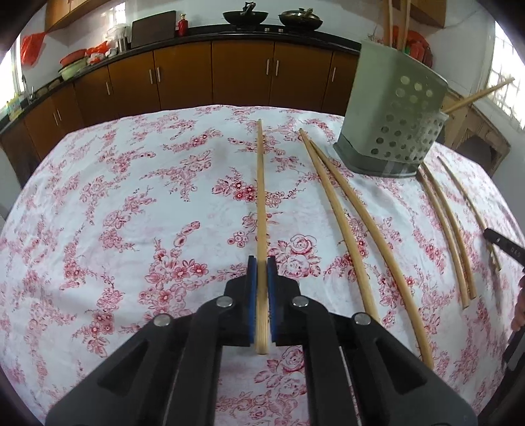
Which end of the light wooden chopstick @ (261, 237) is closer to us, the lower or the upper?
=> The lower end
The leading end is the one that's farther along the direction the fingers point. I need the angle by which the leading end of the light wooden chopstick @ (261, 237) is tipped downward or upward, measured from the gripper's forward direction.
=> 35° upward
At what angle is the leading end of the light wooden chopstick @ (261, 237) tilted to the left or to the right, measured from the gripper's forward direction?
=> 1° to the left
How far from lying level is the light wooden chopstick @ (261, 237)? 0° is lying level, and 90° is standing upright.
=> 1°
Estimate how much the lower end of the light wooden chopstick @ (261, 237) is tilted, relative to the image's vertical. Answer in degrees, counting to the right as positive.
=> 1
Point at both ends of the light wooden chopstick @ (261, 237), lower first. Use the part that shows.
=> (264, 355) and (259, 119)
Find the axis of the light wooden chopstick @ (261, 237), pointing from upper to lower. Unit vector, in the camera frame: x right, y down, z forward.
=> [0.02, 0.77, -0.64]
